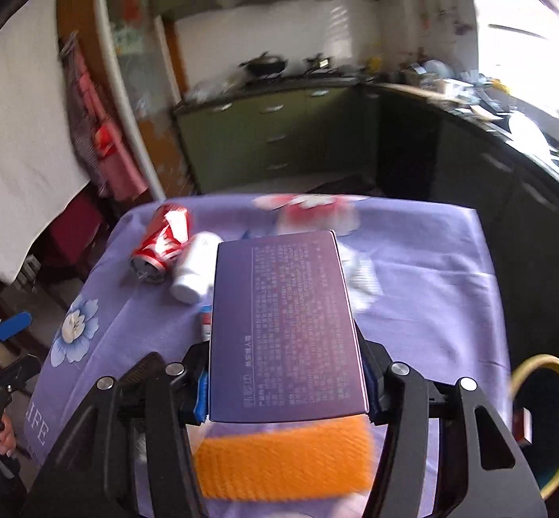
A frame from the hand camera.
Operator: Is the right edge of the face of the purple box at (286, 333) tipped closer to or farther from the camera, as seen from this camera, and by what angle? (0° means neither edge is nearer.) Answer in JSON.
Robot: {"direction": "closer", "degrees": 6}
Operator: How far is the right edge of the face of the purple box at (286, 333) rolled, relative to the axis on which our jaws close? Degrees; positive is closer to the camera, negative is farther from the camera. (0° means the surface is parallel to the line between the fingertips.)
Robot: 7
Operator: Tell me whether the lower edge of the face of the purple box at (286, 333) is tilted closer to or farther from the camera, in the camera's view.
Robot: closer
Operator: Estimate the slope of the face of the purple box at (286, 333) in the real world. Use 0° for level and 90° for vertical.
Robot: 10 deg
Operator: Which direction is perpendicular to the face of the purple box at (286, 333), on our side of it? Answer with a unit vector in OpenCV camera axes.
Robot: (-0.13, -0.56, -0.82)
